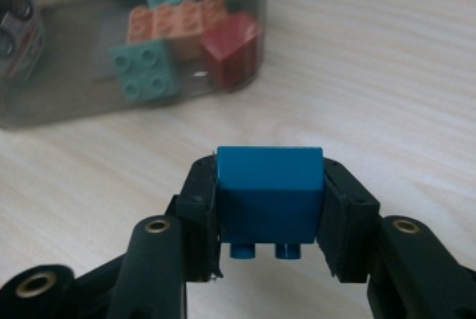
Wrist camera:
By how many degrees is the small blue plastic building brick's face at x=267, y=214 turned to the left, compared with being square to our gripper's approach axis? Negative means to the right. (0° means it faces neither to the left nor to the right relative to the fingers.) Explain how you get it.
Normal (right, down, forward): (-0.04, 0.39, -0.92)
Fingers: (0.00, -0.31, 0.95)
Result: 2
